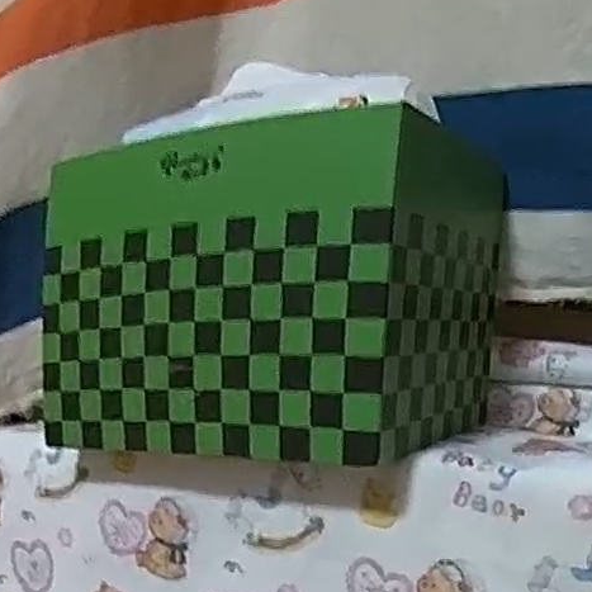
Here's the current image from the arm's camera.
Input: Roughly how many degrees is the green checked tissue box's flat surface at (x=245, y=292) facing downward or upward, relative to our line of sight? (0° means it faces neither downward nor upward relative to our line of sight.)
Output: 1 degree up
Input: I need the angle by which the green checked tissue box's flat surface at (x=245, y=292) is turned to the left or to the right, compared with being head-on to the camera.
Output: 34 degrees left
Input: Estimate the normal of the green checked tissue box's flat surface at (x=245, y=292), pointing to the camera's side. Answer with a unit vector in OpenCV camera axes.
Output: x=-0.50, y=-0.02, z=-0.86
